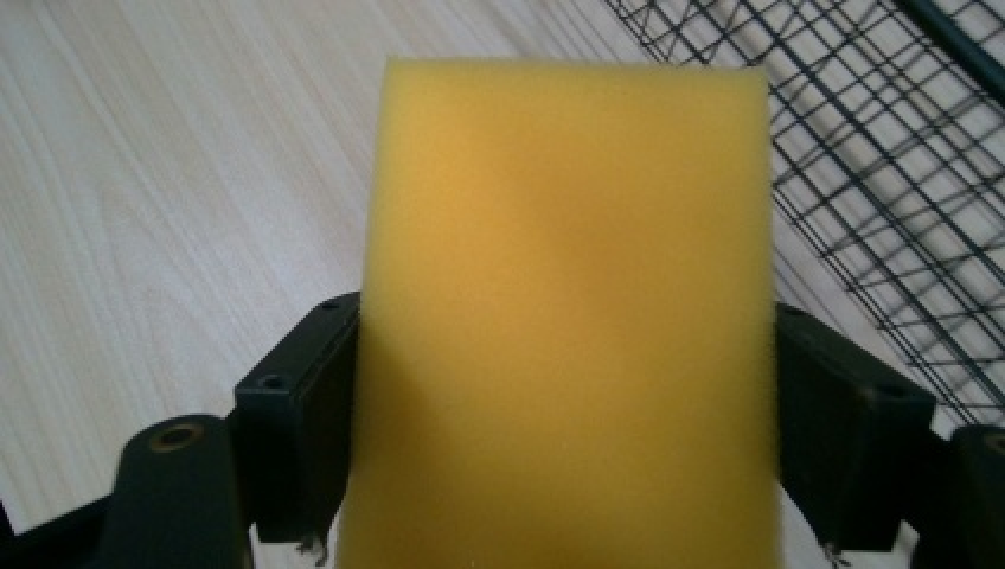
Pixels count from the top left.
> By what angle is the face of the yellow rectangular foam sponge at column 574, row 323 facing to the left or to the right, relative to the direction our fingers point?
2° to the left.
